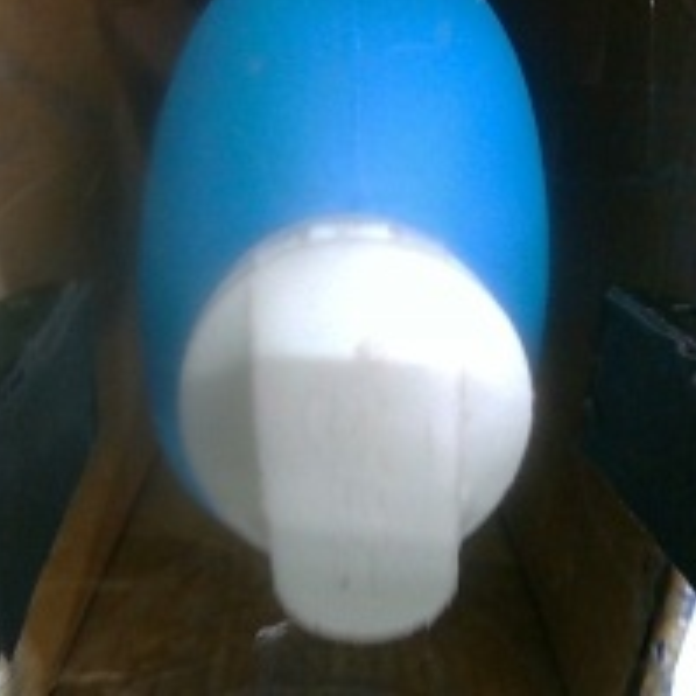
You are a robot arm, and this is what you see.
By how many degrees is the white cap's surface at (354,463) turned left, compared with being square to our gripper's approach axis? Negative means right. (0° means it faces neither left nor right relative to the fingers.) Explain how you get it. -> Normal (right, down, forward): x=-0.03, y=0.14, z=-0.99
Fingers: x=-0.10, y=-0.40, z=0.91
Result: 8
